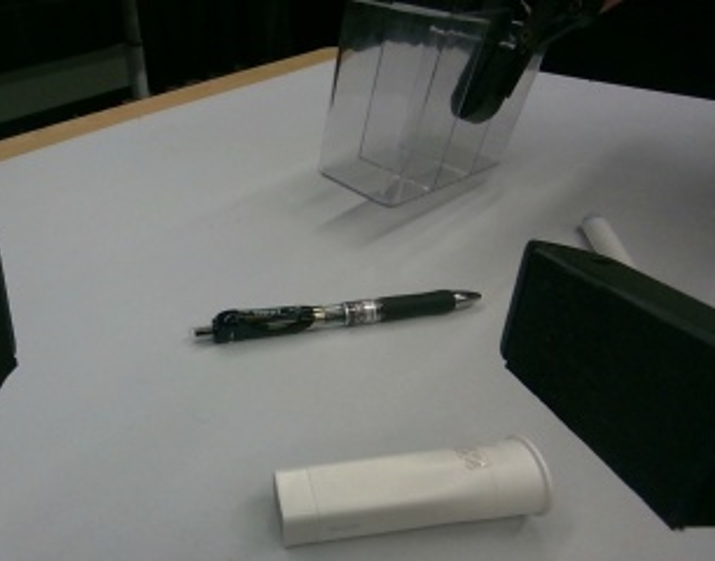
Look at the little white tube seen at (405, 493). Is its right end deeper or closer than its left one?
deeper
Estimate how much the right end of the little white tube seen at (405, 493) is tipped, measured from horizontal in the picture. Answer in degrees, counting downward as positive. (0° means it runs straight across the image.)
-8
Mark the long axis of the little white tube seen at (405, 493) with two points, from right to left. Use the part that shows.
(548, 472) and (279, 512)
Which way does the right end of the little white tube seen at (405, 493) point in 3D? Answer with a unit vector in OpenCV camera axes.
x=0.96, y=-0.14, z=0.26
